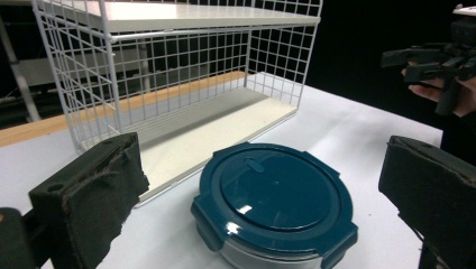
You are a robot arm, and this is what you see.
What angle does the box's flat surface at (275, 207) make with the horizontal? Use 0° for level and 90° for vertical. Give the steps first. Normal (right, down, forward): (0.10, -0.84, -0.53)
Up: (0.14, -0.84, -0.52)
Result: 2°
